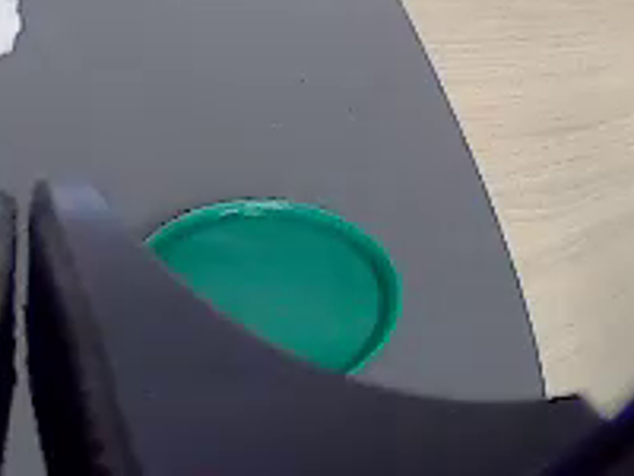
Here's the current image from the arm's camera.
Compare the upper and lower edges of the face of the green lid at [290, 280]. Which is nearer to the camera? Lower
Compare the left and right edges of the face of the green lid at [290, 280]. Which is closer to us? Left
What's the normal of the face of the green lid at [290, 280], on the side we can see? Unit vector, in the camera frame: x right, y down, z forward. x=0.34, y=-0.56, z=-0.76
